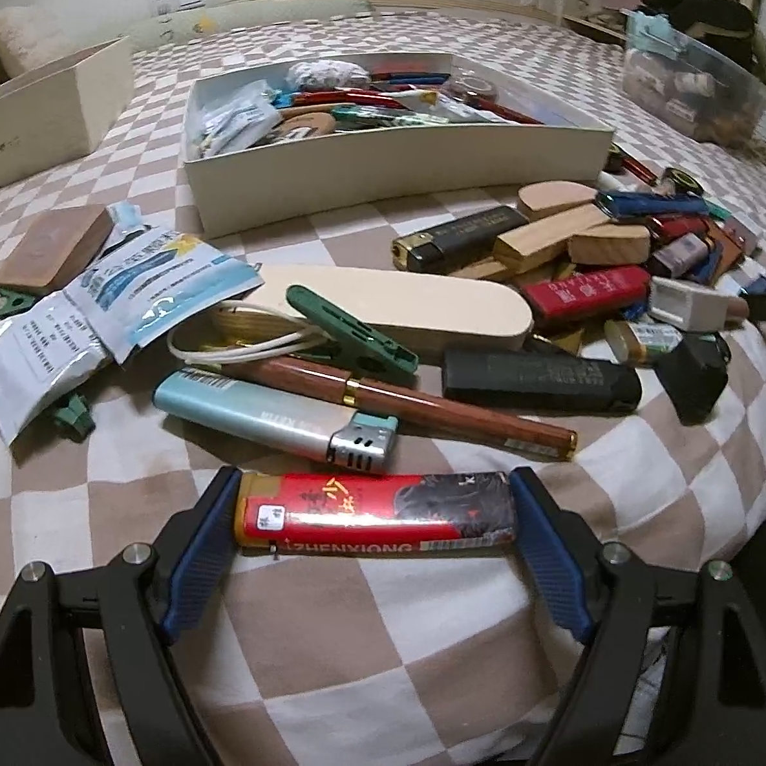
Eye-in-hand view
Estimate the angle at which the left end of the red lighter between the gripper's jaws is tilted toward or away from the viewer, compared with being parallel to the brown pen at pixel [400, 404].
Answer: 3° toward.
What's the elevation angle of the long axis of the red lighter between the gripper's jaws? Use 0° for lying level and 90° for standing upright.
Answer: 2°.
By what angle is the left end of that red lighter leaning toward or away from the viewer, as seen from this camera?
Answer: 2° toward.
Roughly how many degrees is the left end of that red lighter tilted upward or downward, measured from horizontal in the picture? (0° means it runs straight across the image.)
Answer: 0°.
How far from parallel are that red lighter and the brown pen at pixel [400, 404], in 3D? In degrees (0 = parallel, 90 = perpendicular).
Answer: 17°.
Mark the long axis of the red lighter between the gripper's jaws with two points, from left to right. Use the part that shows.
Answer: [233, 512] and [516, 510]
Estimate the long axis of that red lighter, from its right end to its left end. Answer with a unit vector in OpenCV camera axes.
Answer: [-1.00, 0.00, -0.05]
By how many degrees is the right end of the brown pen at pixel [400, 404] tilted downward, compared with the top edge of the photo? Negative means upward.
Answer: 14
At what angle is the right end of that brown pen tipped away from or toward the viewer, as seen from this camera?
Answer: 3° toward.
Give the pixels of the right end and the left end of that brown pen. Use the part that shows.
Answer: [576, 447] and [225, 356]
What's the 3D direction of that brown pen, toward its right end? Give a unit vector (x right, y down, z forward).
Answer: [0.96, 0.25, -0.10]
